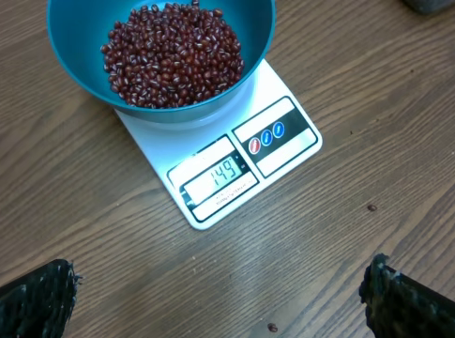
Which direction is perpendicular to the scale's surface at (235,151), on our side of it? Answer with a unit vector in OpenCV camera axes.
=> x=0.11, y=-0.16, z=-0.98
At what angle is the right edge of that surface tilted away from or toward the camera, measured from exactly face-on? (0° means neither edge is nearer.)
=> away from the camera by 8 degrees
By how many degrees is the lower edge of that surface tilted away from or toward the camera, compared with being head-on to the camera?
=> toward the camera by 13 degrees
